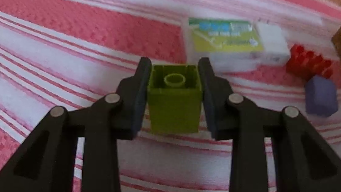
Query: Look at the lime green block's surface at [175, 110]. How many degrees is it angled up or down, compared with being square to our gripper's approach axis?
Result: 4° down
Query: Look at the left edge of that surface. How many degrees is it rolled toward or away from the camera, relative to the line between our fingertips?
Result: 2° away from the camera
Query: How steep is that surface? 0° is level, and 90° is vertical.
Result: 68°
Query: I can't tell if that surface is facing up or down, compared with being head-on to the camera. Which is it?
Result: down
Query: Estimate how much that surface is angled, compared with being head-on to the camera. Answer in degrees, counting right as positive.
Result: -1
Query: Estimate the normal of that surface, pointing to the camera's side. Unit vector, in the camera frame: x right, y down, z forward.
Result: (-0.03, 0.70, -0.72)
